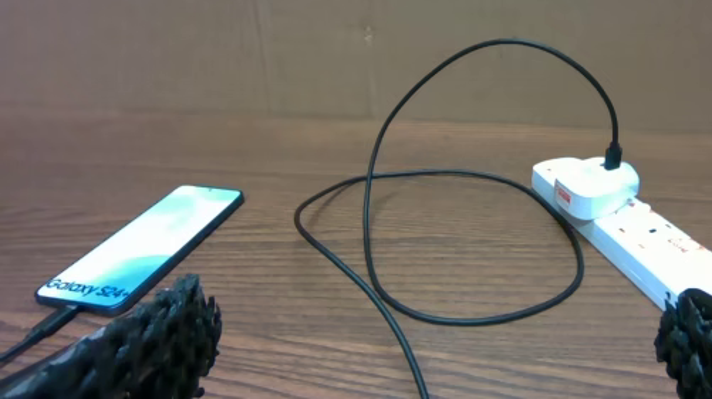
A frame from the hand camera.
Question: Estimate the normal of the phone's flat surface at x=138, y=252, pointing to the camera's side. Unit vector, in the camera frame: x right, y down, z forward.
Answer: [-0.10, -0.84, -0.54]

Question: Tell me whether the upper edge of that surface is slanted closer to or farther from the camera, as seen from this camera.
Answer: Farther.

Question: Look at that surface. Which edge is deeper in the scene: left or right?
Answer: Left.

